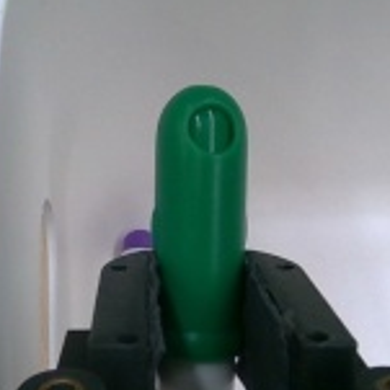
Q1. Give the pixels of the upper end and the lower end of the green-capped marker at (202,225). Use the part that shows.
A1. (205,86) and (199,360)

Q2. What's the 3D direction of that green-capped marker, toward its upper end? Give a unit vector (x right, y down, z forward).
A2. x=0.02, y=-1.00, z=0.09

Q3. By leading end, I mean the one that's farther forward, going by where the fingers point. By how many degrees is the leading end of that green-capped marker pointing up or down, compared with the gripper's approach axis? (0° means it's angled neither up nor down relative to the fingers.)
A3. 74 degrees up

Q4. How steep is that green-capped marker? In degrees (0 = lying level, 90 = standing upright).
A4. 19 degrees

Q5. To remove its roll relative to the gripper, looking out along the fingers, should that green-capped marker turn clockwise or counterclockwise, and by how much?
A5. turn it 1 degree counterclockwise

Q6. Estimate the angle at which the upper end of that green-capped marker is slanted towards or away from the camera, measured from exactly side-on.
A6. 2 degrees away

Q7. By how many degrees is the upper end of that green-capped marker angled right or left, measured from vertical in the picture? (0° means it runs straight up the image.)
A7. 1 degree right

